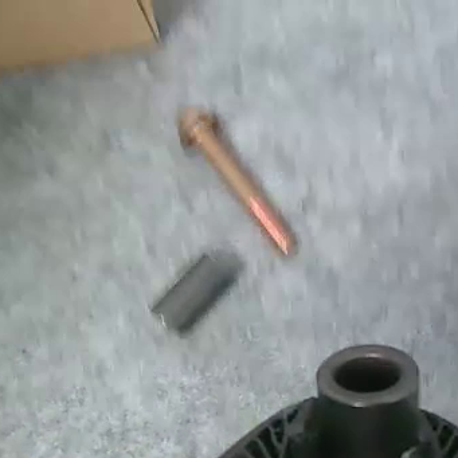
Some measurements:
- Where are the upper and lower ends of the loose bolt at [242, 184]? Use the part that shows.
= [185, 108] and [294, 253]
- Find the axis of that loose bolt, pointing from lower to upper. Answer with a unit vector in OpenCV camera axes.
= (-0.55, -0.77, 0.32)
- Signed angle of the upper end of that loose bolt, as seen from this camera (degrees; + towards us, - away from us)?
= -21
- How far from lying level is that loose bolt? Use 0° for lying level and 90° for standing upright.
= 3°.
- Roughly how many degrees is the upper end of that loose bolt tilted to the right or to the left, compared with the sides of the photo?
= To the left by 37°.
